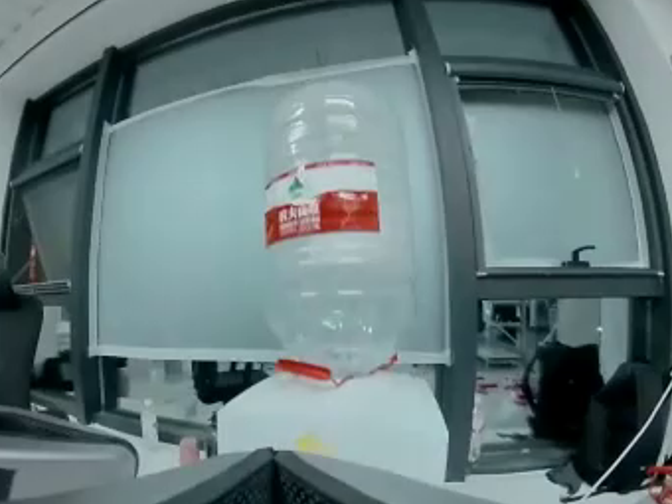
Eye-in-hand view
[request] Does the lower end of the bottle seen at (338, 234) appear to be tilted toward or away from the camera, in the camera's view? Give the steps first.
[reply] Ends: lower (333, 378); upper (335, 79)
Axis, upper to lower (right, down, forward): (-0.02, 0.99, -0.11)
Result: toward
